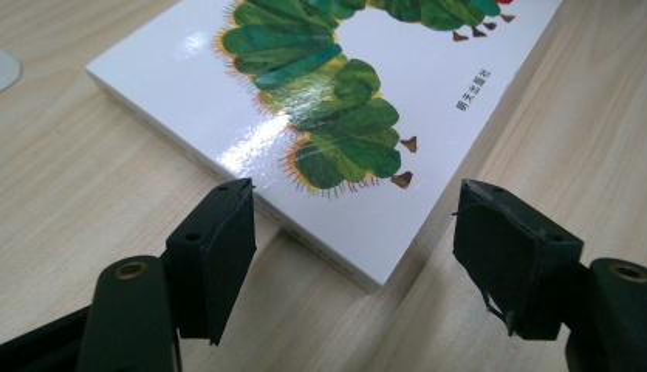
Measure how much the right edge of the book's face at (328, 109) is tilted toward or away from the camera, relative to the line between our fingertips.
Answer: 4° away from the camera
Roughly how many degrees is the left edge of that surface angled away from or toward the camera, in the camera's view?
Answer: 5° toward the camera
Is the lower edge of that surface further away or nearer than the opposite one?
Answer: nearer
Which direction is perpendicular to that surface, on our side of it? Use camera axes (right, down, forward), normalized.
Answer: x=0.06, y=-0.42, z=-0.91
